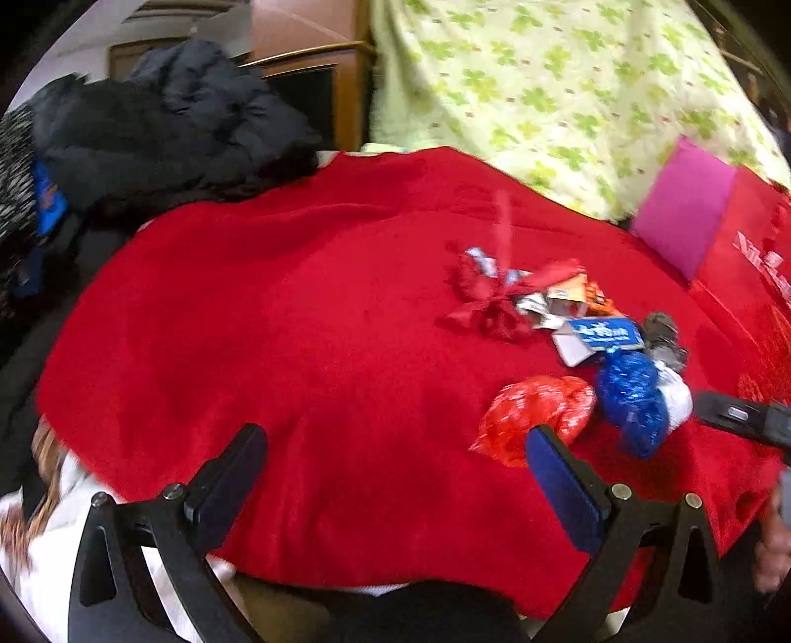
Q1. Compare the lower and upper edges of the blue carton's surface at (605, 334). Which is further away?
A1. the upper edge

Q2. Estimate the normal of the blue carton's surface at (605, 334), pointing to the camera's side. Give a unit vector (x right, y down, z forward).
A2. [-0.07, -0.78, -0.63]

